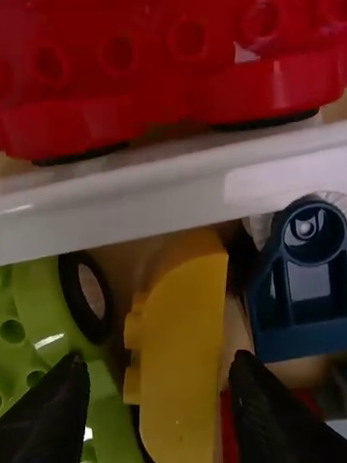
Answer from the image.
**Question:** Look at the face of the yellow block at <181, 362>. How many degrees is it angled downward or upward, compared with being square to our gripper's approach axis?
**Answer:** 13 degrees up

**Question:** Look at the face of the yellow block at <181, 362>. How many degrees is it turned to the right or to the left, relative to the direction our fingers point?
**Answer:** 5 degrees left

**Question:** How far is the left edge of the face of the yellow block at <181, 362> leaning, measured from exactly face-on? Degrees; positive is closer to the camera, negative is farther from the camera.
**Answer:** -2

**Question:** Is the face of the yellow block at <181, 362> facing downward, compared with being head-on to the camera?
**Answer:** Yes

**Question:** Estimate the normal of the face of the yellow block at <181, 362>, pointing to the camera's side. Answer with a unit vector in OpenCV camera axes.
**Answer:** (-0.05, 0.22, -0.97)

